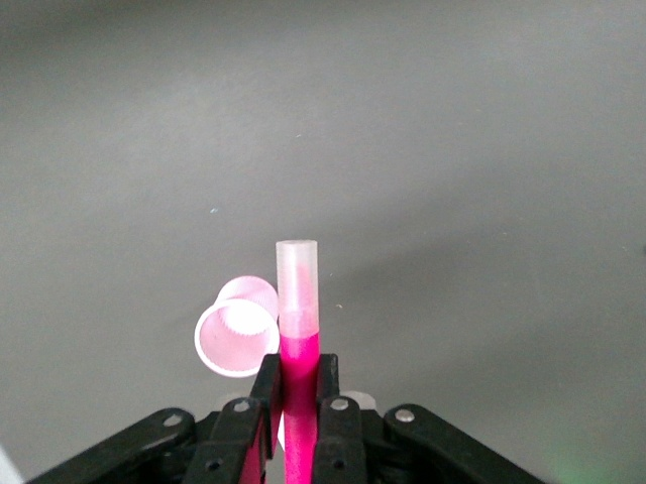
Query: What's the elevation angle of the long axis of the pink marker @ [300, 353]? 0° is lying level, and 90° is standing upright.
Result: 8°.
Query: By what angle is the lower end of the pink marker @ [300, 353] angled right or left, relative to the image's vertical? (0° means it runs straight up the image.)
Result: 1° right.
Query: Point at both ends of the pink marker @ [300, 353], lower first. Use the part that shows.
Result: [301, 483] and [298, 240]
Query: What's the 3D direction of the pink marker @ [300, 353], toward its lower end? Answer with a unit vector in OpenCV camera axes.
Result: x=0.01, y=1.00, z=0.07
